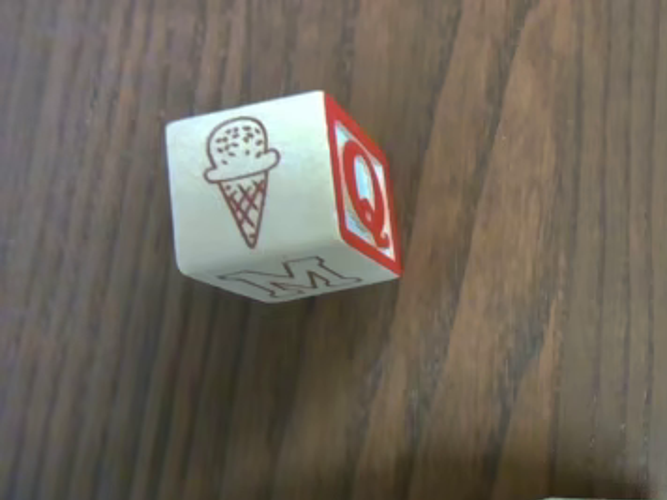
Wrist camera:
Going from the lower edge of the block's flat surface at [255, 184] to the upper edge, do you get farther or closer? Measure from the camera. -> farther
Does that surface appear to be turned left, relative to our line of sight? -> yes
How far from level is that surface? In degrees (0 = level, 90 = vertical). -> 2 degrees
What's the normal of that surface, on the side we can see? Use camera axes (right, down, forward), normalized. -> (-0.44, -0.24, -0.87)
